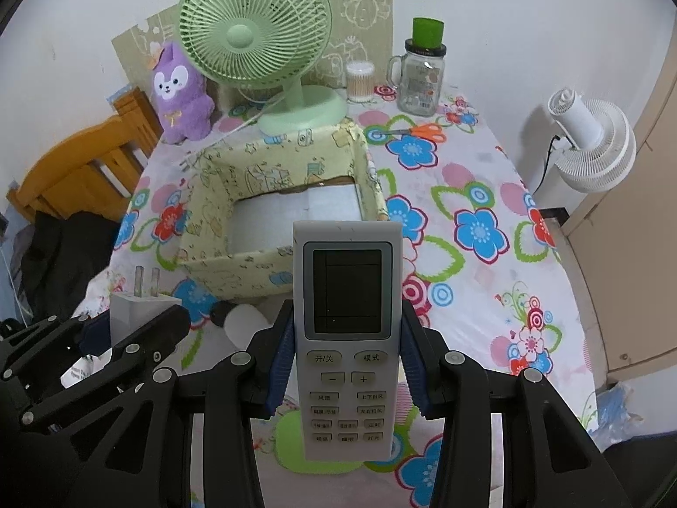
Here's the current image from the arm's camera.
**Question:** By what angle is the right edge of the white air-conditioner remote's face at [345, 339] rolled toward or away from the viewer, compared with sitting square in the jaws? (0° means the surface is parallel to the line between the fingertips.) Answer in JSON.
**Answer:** {"direction": "none", "degrees": 0}

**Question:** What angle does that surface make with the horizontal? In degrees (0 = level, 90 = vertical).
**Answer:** 29°.

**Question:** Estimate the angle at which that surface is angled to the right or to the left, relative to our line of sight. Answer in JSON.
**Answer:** {"direction": "none", "degrees": 0}

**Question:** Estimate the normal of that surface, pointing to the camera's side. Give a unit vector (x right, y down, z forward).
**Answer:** [-0.03, 0.02, -1.00]

